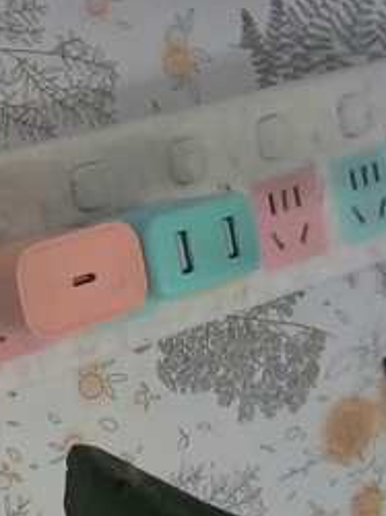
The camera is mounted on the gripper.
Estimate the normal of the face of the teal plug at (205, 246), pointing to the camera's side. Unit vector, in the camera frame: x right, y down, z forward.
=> x=0.69, y=-0.05, z=-0.72
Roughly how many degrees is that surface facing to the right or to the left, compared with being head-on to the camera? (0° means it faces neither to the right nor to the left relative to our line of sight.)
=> right by 44°
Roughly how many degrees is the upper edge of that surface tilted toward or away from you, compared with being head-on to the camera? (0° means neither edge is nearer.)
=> away by 5°
